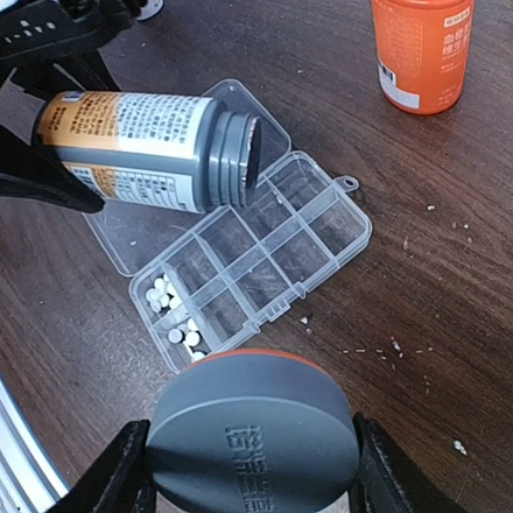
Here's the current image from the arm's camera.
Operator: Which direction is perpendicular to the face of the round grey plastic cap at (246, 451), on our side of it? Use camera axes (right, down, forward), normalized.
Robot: [0.02, 0.30, -0.95]
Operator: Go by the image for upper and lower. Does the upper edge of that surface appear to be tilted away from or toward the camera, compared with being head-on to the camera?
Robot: Toward the camera.
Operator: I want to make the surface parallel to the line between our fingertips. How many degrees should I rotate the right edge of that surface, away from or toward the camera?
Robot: 0 deg.
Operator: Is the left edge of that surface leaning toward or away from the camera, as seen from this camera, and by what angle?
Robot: 0 deg.
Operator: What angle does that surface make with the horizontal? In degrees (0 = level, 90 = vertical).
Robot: 39 deg.
